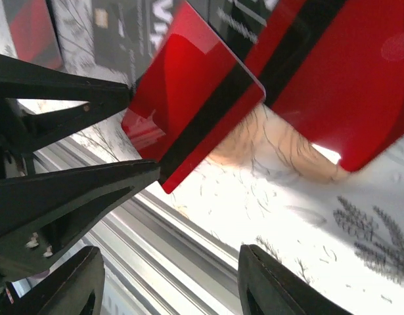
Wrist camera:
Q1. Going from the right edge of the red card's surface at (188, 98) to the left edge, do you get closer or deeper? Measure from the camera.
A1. Deeper

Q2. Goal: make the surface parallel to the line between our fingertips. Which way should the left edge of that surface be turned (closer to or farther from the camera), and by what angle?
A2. Turn it 43 degrees closer to the camera

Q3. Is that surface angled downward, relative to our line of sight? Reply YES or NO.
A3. YES

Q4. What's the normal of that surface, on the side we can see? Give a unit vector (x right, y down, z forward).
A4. (-0.62, 0.29, -0.72)

